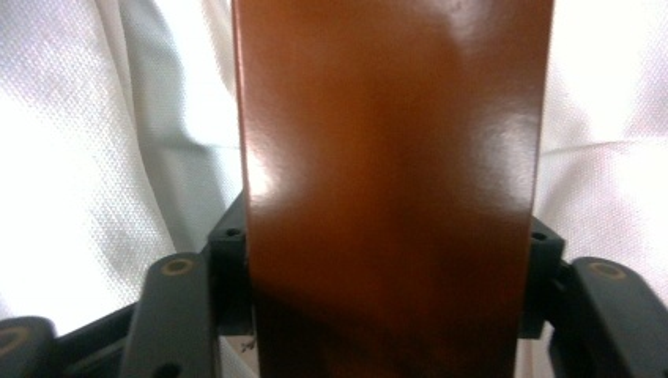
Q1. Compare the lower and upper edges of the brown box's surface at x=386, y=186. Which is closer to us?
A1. Upper

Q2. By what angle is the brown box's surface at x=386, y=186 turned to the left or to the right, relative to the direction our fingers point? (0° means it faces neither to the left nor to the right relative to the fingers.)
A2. Left by 3°

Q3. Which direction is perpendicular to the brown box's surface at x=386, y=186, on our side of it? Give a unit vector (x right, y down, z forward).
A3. x=-0.04, y=0.19, z=-0.98

